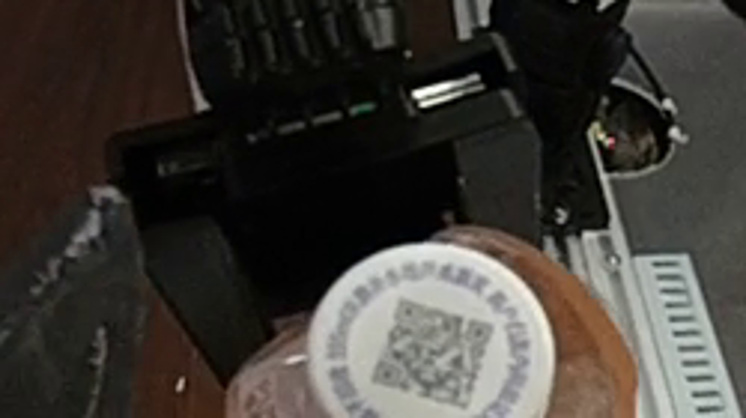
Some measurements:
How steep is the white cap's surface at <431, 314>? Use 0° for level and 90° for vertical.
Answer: 17 degrees
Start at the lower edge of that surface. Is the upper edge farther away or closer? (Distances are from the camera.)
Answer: farther away
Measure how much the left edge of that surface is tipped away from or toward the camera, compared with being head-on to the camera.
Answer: 2 degrees away from the camera
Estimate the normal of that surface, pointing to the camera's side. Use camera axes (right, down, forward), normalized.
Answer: [-0.08, -0.44, -0.90]
